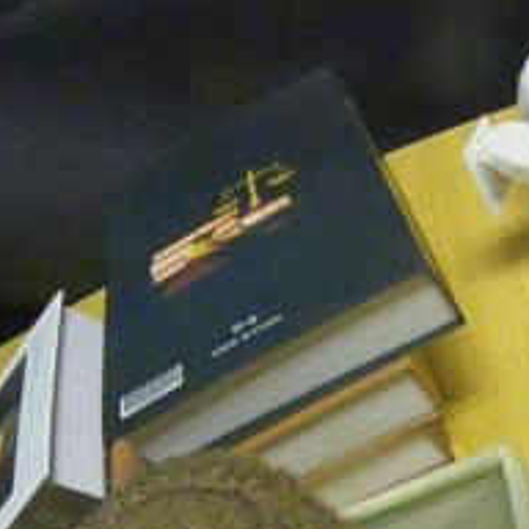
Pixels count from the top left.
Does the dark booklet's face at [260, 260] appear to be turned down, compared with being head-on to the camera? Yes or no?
no
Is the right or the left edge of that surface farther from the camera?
left
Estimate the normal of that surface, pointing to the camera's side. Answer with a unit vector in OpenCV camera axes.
x=-0.54, y=-0.68, z=-0.50
